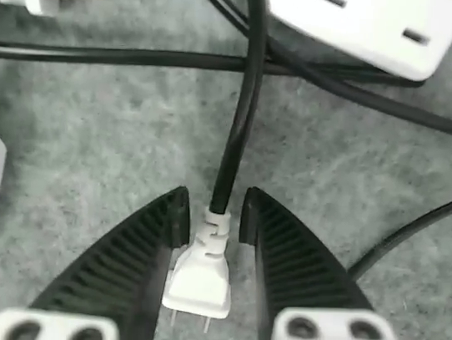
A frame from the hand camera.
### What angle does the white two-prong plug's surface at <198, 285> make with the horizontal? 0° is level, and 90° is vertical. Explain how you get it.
Normal (right, down, forward): (0.00, 0.40, -0.92)
Up: (0.04, 0.43, -0.90)
Result: 3 deg

